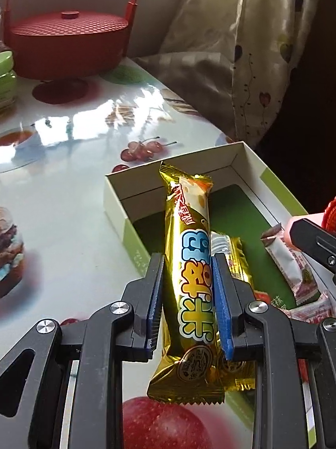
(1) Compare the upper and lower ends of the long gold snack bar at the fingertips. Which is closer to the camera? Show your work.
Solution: Ends: upper column 188, row 163; lower column 186, row 403
Axis, lower to upper (right, down, forward): (0.05, -0.84, 0.55)
Result: lower
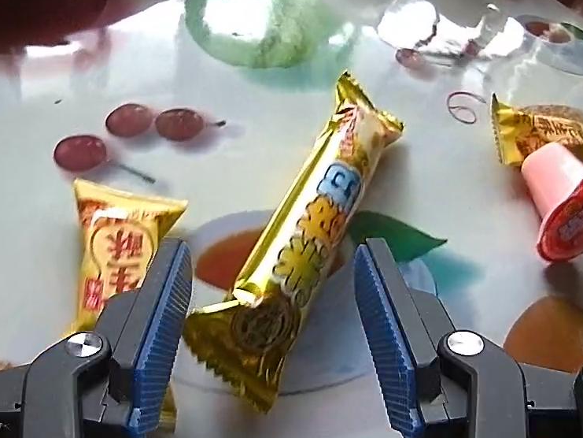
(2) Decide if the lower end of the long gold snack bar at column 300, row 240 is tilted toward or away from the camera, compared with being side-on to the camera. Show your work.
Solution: Ends: lower column 217, row 388; upper column 378, row 88
Axis, upper to lower (right, down, forward): (-0.40, 0.72, -0.57)
Result: toward
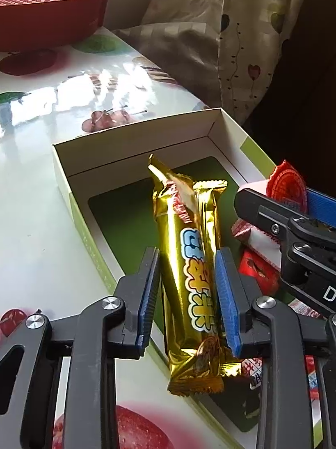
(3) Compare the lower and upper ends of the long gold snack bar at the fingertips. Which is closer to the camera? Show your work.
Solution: Ends: upper column 169, row 153; lower column 200, row 394
Axis, lower to upper (right, down, forward): (-0.09, -0.87, 0.49)
Result: lower
